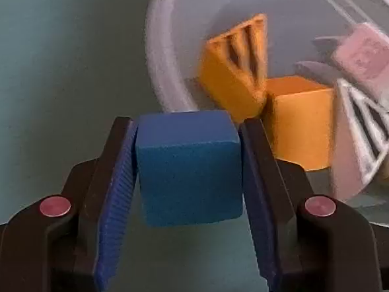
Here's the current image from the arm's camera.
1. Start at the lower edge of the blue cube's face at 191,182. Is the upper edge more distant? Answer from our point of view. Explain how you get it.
Normal (right, down, forward): [0.06, 0.48, -0.87]
Result: nope
